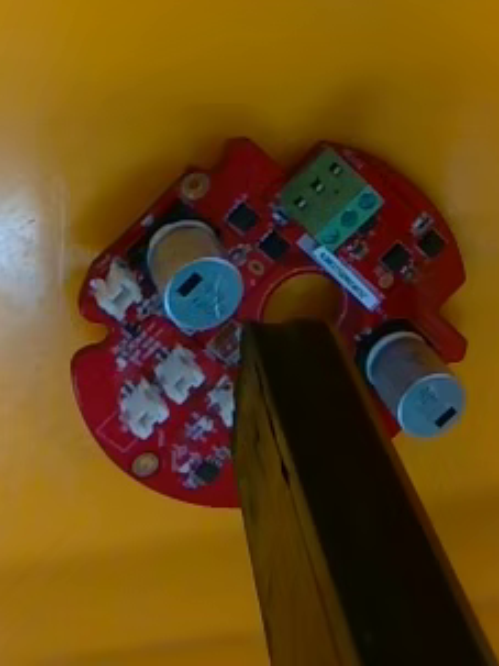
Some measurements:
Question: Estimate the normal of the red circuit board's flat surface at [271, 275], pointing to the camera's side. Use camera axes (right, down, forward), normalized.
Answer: [0.34, 0.58, -0.74]

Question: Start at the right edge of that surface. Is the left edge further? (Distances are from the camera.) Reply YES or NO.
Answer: NO

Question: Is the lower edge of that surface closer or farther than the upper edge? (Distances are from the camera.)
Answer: Farther.

